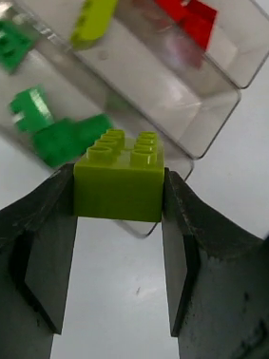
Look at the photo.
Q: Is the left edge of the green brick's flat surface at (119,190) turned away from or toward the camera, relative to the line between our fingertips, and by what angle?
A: away from the camera by 3°
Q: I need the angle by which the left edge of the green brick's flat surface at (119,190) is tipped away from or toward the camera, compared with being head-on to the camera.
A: away from the camera by 6°
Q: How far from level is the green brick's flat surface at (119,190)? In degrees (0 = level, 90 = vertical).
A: 29°
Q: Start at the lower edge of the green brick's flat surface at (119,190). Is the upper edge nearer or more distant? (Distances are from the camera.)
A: nearer
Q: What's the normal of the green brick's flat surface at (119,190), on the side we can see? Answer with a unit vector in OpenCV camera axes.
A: (-0.07, 0.29, -0.95)
